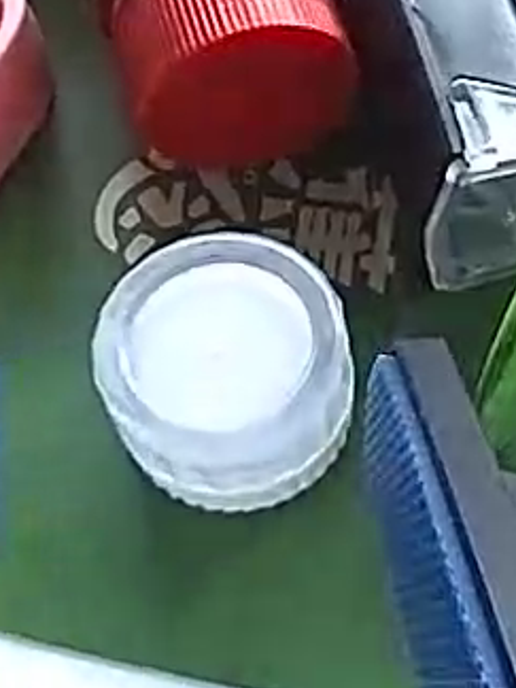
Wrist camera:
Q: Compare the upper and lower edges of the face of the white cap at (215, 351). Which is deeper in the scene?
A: upper
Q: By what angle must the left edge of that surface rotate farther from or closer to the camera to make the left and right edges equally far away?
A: turn it closer to the camera by 13°
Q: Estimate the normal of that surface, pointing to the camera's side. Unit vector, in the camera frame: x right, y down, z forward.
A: (-0.19, -0.28, -0.94)
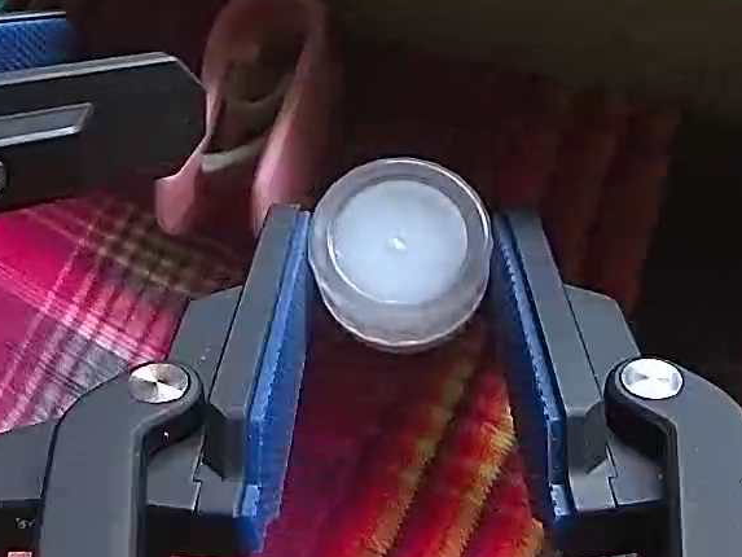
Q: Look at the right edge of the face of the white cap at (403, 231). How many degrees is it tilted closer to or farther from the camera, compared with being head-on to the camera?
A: closer by 7°
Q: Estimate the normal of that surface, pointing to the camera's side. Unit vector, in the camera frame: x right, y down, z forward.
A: (-0.14, -0.35, -0.92)
